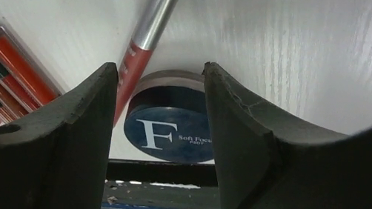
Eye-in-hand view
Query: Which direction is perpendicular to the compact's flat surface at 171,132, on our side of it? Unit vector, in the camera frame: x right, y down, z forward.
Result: x=-0.11, y=0.79, z=-0.60
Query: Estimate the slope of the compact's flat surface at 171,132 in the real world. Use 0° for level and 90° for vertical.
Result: 2°
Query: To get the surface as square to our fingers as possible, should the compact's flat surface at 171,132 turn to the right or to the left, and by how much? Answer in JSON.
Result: {"turn": "right", "degrees": 9}
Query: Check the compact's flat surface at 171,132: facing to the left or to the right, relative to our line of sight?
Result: left
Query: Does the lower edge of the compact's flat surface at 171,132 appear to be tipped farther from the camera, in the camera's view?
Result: yes
